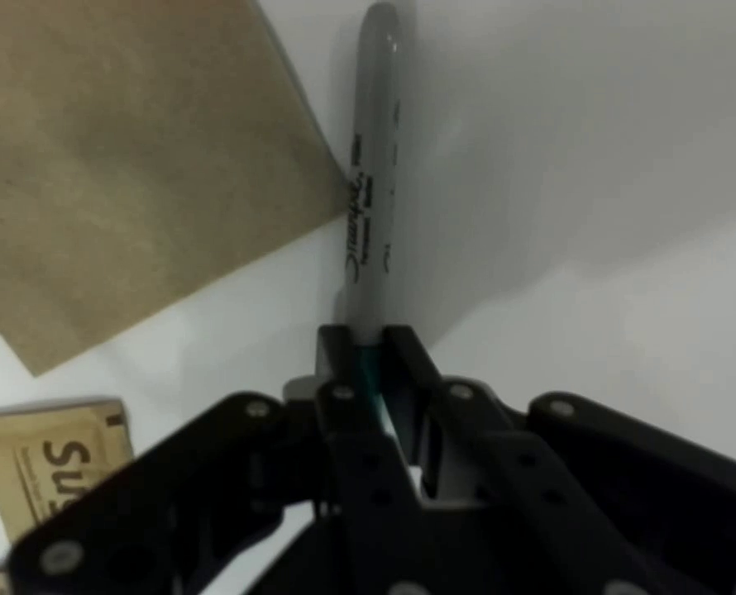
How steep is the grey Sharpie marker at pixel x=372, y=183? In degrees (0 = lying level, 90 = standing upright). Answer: 5 degrees
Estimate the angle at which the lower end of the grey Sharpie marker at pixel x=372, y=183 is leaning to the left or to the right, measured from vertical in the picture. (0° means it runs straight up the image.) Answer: left by 3 degrees
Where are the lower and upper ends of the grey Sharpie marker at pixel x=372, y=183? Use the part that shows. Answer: x=363, y=346 and x=383, y=2
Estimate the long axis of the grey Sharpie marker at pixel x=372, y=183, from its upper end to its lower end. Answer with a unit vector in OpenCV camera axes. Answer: [-0.06, 0.97, 0.24]
